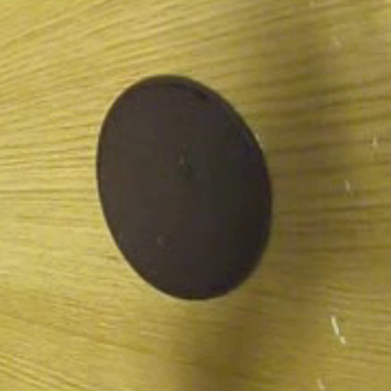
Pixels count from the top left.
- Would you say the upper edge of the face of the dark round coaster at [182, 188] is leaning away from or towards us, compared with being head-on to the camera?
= Towards.
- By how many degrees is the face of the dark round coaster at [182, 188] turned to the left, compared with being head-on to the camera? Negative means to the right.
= 40
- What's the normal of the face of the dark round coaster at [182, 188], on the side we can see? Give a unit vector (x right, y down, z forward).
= x=-0.61, y=0.23, z=-0.76
